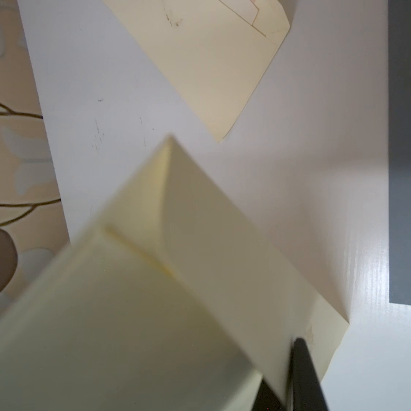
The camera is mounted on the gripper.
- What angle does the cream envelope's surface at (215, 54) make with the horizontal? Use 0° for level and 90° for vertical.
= 0 degrees
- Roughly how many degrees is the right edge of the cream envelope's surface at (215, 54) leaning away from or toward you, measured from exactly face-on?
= Toward me by 42 degrees
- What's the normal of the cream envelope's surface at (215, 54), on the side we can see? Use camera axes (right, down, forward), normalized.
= (-0.69, 0.18, -0.70)
